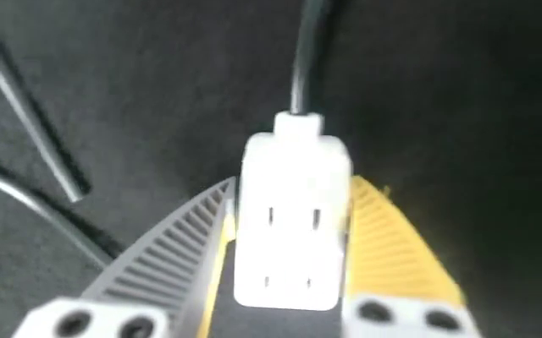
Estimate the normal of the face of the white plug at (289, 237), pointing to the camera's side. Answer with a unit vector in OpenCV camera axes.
x=-0.05, y=0.30, z=-0.95

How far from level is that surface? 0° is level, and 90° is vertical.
9 degrees.

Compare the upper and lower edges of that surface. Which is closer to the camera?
The upper edge.

